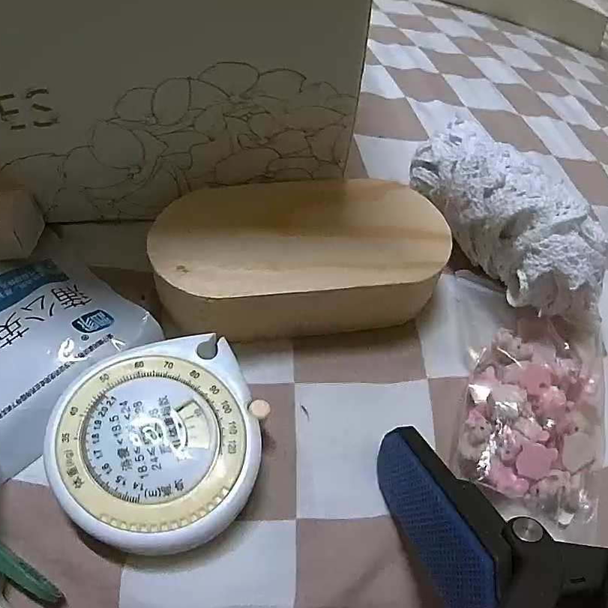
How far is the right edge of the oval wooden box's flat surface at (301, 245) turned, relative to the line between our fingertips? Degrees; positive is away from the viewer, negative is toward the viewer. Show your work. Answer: Normal (right, down, forward): (0.11, -0.56, -0.82)
Line between the fingertips: (0.97, 0.00, 0.26)
Result: -6
